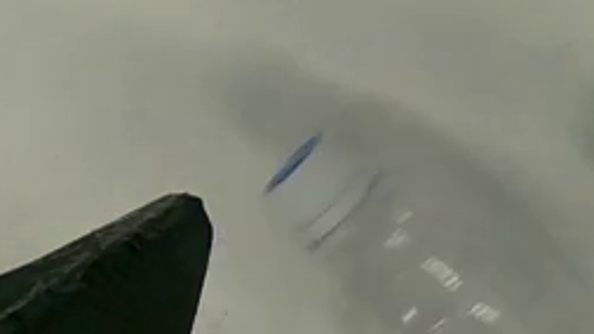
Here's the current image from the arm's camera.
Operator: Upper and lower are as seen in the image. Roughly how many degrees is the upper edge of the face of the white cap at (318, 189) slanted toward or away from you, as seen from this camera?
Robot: 17° toward
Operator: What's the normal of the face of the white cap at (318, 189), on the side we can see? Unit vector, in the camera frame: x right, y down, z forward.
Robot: x=0.01, y=0.28, z=-0.96
